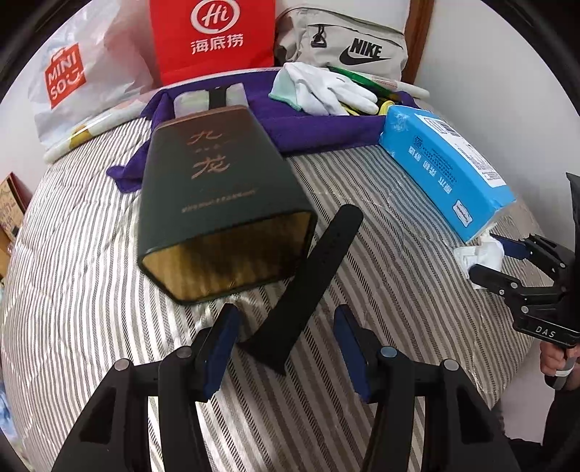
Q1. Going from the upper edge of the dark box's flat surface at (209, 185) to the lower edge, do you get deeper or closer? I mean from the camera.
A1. closer

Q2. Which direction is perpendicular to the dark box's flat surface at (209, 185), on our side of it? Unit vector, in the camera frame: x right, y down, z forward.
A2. [0.07, -0.57, -0.82]

